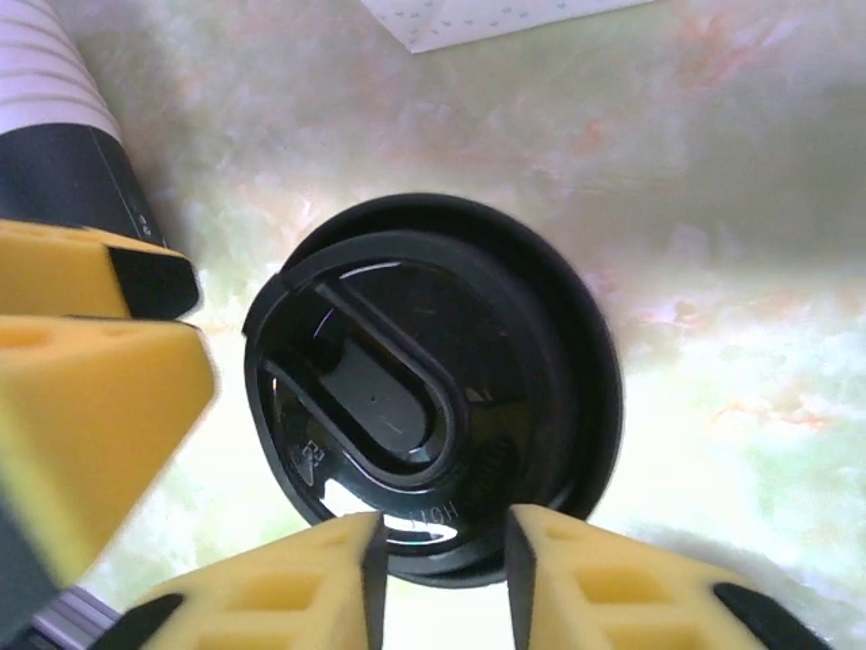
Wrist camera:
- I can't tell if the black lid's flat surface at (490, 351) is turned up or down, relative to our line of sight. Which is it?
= down
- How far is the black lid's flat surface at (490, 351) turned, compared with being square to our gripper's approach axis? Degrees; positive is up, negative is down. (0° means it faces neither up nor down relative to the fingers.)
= 19
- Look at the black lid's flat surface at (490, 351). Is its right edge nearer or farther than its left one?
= nearer
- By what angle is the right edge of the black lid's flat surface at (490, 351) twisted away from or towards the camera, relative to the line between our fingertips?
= towards the camera by 23 degrees
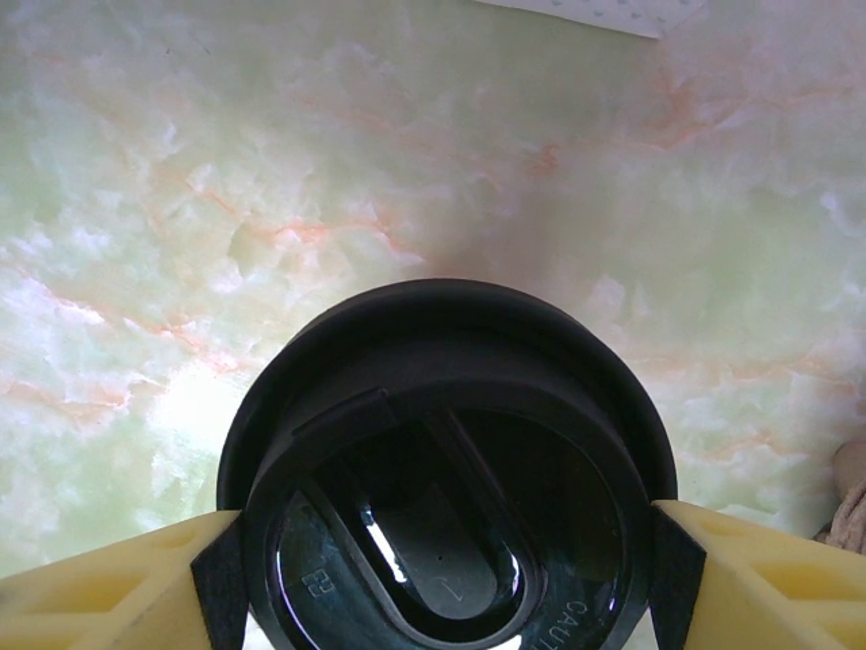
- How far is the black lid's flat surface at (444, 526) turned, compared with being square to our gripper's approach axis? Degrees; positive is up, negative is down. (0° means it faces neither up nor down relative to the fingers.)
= 10
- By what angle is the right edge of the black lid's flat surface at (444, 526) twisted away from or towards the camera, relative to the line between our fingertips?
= towards the camera by 1 degree
